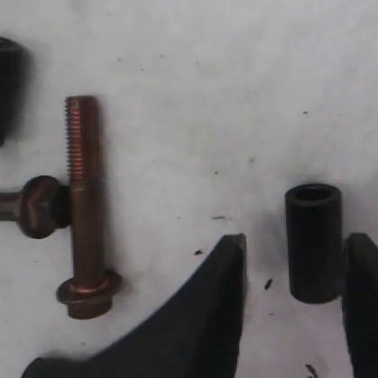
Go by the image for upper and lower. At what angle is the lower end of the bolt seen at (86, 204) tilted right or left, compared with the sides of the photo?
2° right
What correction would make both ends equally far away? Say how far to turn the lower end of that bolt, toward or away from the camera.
turn it 17° toward the camera
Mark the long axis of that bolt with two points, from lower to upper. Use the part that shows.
(91, 318) and (82, 96)
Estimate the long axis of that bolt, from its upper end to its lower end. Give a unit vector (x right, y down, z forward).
(0.02, 0.96, 0.27)
